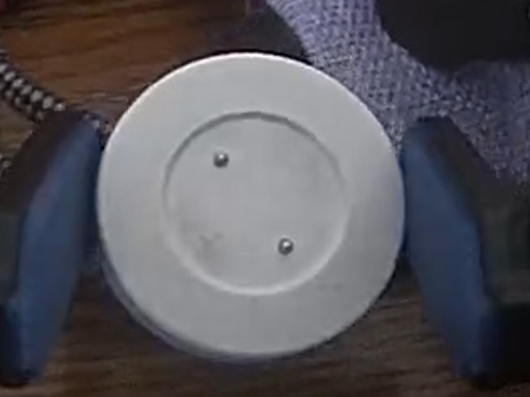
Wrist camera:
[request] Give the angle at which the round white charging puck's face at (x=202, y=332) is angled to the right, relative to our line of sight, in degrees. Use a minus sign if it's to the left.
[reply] -4
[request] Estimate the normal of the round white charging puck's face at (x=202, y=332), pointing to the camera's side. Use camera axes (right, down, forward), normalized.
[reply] x=-0.02, y=-0.19, z=-0.98
